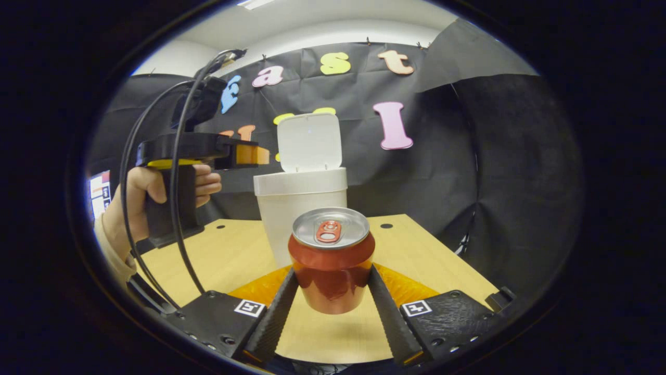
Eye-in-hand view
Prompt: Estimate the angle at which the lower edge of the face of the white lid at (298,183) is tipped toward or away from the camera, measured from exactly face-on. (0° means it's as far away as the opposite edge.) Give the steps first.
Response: Normal (right, down, forward): [-0.07, 0.13, -0.99]
Result: 6 degrees away

